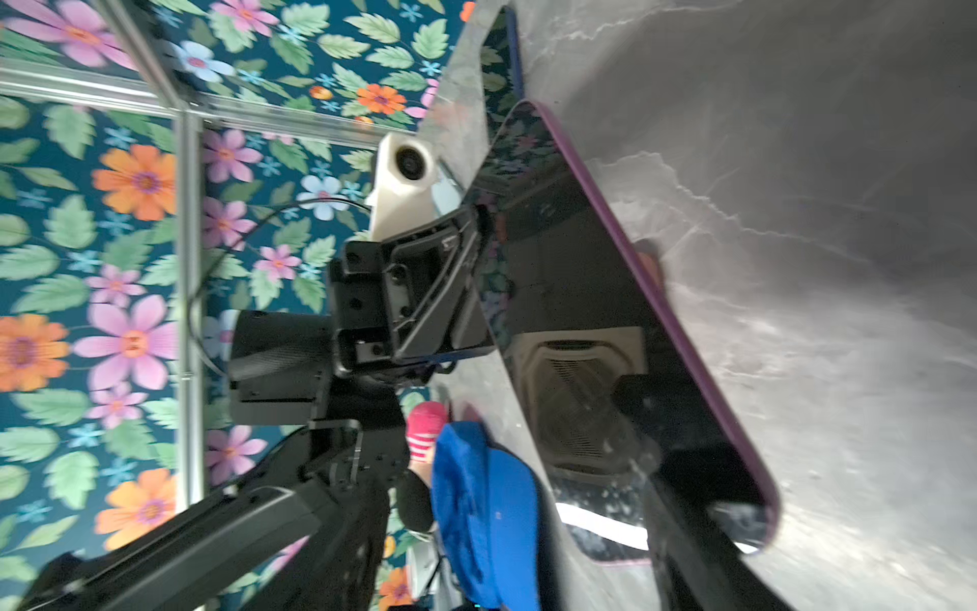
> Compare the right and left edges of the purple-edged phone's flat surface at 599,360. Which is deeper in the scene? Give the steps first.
Normal (right, down, forward): [-0.82, 0.06, -0.56]
Result: Left
